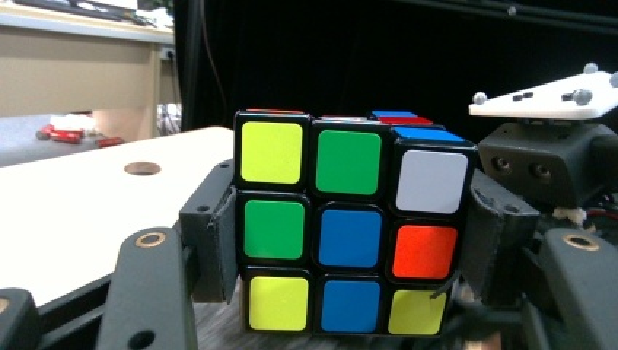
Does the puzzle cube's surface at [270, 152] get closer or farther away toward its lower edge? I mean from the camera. Farther away.
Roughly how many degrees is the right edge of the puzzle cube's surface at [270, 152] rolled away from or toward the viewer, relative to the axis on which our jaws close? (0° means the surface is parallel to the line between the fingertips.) 2° toward the viewer.
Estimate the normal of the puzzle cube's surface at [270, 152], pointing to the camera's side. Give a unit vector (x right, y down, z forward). x=-0.03, y=0.22, z=-0.97
